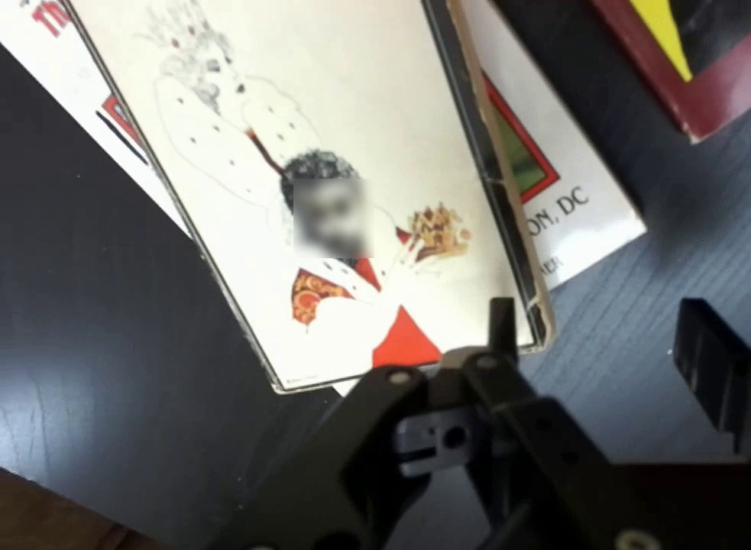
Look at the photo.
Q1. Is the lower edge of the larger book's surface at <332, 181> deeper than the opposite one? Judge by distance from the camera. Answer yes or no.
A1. Yes.

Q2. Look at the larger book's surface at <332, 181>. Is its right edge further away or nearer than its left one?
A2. Nearer.

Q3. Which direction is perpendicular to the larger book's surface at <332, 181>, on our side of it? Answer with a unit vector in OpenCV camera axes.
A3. (-0.27, 0.41, -0.87)

